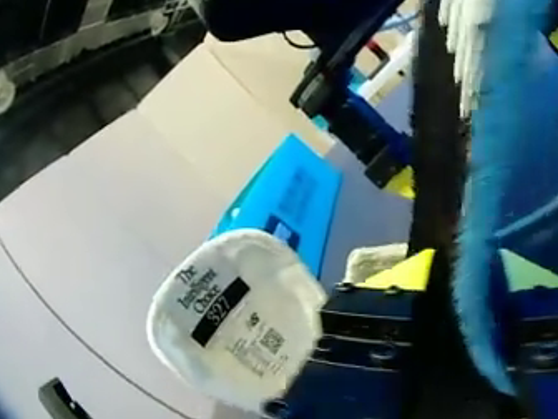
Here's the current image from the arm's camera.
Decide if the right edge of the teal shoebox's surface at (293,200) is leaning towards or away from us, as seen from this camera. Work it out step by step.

Normal (right, down, forward): x=0.54, y=-0.56, z=-0.63
Result: away from us

